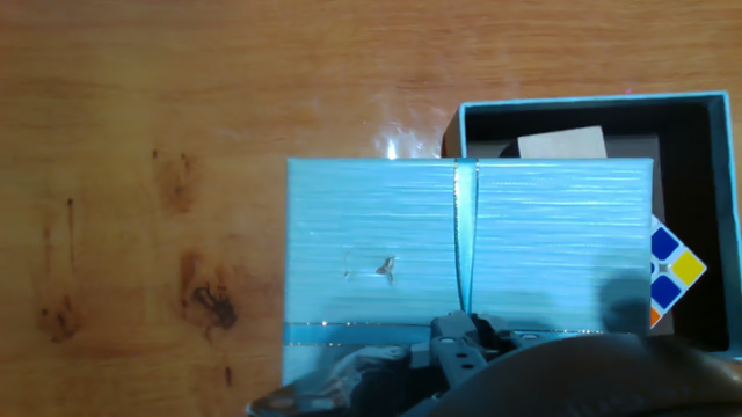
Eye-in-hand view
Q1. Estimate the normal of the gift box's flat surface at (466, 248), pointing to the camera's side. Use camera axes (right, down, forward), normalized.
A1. [-0.05, -0.03, -1.00]

